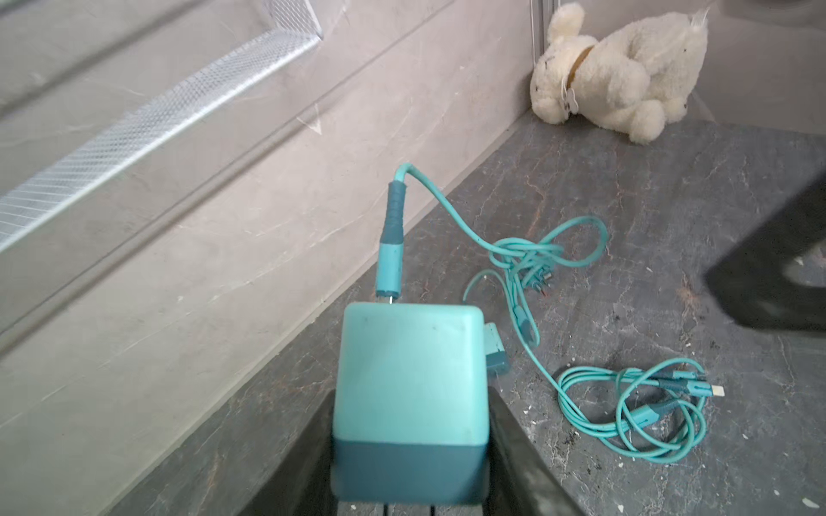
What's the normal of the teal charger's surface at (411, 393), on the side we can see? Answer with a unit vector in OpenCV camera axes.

[-0.01, -0.22, -0.98]

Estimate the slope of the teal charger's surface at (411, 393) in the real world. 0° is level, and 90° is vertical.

33 deg

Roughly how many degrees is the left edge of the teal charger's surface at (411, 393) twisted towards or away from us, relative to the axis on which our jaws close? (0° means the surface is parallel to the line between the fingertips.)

away by 1 deg

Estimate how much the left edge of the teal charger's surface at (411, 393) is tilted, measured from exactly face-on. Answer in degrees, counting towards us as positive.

-1

